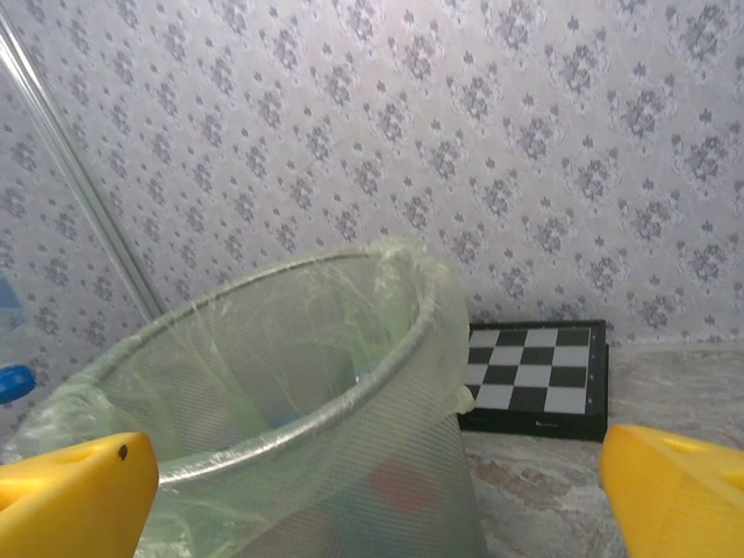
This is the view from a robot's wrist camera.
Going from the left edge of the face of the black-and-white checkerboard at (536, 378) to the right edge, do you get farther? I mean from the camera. No.
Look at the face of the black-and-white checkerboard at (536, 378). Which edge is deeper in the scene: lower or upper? The upper edge.
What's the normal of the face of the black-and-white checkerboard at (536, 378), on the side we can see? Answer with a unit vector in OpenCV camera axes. [-0.30, -0.87, -0.38]
